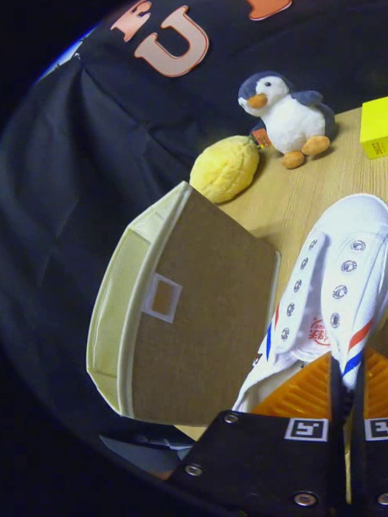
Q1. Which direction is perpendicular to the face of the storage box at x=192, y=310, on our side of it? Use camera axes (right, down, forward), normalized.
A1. (0.57, -0.18, -0.80)

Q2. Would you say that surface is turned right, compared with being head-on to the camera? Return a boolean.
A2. true

